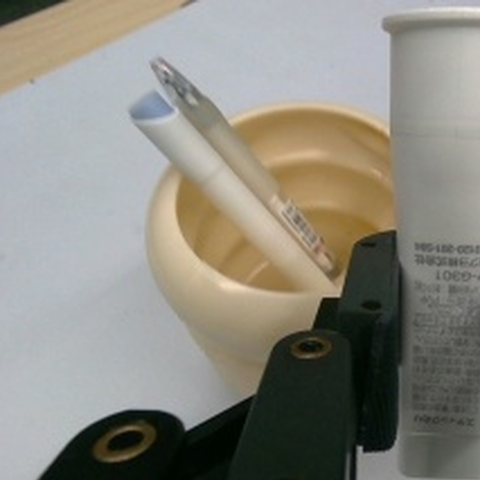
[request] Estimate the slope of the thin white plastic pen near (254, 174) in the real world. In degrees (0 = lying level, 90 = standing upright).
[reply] 51°
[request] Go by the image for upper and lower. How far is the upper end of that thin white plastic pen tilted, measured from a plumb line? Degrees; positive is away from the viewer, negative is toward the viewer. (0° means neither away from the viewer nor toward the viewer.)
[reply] 30
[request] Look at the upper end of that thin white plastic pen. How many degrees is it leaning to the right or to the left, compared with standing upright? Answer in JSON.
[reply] {"direction": "left", "degrees": 29}
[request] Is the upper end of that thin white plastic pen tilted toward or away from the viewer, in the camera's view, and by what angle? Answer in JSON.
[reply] {"direction": "toward", "degrees": 16}
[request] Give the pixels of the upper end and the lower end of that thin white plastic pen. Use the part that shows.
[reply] (155, 59) and (339, 272)
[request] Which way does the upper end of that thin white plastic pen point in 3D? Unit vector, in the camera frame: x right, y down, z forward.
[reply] (-0.64, -0.69, -0.32)
